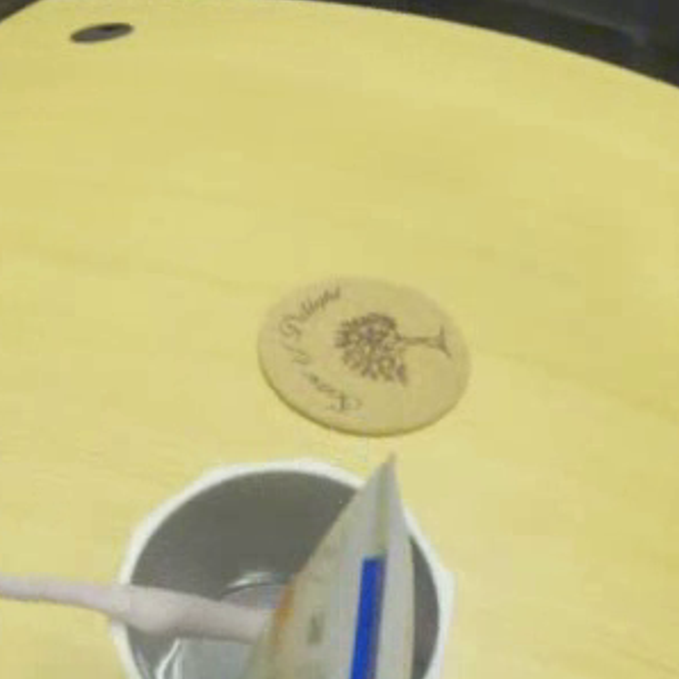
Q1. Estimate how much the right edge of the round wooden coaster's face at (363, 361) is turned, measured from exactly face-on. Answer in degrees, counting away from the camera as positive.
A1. 7

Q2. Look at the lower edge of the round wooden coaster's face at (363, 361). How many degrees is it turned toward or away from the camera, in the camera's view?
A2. 38° toward the camera

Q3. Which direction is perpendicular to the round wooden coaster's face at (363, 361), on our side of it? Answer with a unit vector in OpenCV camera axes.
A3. (0.07, -0.64, -0.76)

